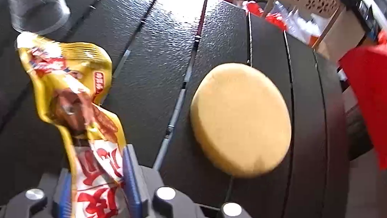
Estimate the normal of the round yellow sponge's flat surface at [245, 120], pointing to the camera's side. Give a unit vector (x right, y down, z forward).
[0.29, -0.46, -0.84]
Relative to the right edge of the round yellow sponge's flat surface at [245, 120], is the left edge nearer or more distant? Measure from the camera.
Nearer
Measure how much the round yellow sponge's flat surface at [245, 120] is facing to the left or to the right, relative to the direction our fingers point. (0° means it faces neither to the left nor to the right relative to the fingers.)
6 deg left
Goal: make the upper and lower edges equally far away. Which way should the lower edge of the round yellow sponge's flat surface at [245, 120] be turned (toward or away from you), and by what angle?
Turn it 28 deg away from me
